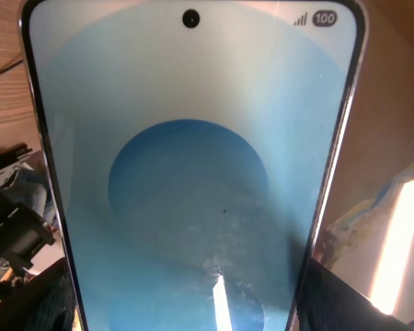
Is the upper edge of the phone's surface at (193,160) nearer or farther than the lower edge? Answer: Nearer
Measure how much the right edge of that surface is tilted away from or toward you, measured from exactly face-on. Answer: 3 deg away
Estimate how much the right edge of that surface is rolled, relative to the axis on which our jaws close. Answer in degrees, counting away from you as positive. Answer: 2
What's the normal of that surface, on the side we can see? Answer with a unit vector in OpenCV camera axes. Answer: x=0.09, y=0.37, z=-0.92
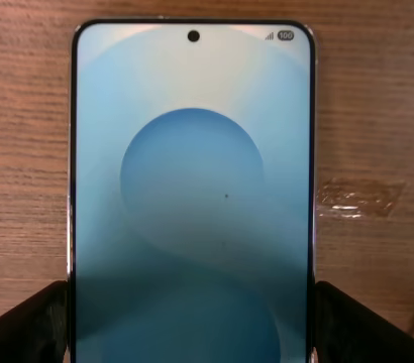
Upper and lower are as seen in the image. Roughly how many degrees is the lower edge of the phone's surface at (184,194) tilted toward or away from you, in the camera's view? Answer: 3 deg away
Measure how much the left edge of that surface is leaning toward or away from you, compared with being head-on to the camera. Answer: 0 deg
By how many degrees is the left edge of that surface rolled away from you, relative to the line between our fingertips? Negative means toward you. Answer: -2
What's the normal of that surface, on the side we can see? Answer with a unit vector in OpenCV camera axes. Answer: x=0.08, y=0.02, z=-1.00
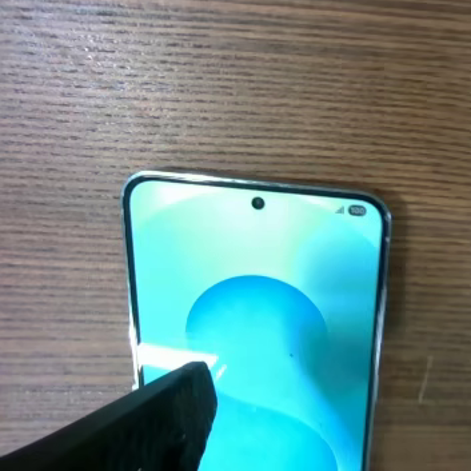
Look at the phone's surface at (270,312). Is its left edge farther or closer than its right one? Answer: Farther
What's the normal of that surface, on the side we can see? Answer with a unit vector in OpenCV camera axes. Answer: x=-0.31, y=0.28, z=-0.91
